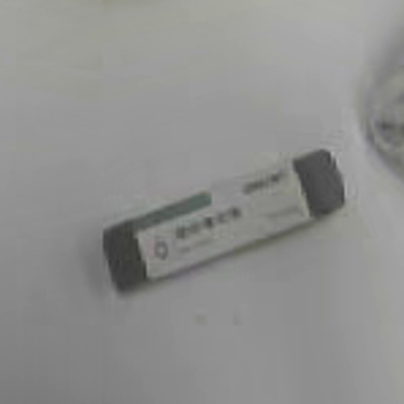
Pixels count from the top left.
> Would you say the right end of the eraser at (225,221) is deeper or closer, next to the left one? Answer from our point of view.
deeper
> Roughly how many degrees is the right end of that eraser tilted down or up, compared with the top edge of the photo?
up by 21°
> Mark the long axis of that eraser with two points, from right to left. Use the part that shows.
(341,178) and (109,265)
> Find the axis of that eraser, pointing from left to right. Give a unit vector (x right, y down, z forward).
(0.92, -0.34, 0.18)
